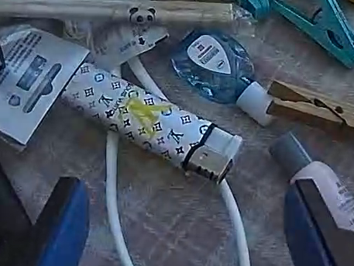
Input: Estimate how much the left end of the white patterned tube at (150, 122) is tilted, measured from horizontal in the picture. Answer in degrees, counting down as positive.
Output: -30
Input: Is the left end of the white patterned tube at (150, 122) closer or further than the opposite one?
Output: Further
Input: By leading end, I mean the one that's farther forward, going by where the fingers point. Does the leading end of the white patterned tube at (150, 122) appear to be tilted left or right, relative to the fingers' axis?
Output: Left
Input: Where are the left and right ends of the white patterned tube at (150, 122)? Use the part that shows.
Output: (71, 75) and (229, 168)
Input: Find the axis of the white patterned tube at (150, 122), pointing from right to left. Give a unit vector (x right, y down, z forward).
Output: [-0.83, -0.48, 0.29]
